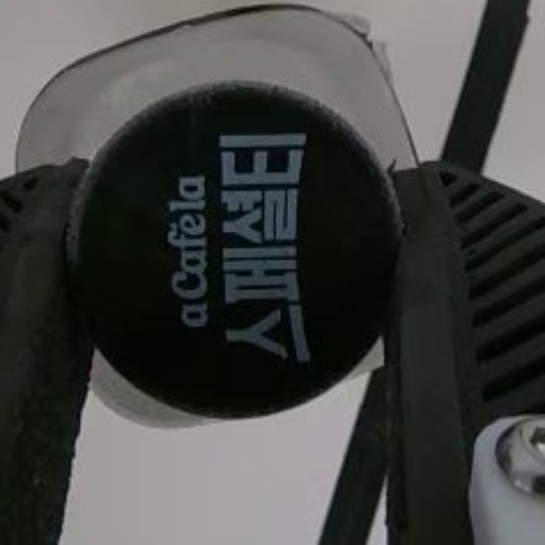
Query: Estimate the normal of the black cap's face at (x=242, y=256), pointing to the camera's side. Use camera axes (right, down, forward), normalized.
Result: [-0.02, 0.28, -0.96]
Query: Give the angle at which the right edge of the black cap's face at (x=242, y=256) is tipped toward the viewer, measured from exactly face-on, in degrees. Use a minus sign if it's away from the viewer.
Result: 3
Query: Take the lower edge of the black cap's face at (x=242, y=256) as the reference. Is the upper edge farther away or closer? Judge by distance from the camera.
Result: closer
